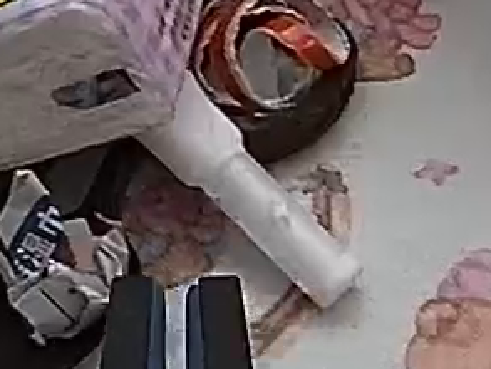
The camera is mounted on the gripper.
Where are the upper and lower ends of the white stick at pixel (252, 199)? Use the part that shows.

(159, 104) and (346, 293)

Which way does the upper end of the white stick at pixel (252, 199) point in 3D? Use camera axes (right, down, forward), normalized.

x=-0.70, y=-0.71, z=0.06

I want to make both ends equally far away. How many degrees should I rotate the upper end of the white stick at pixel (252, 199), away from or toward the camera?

Turn it 2° toward the camera.

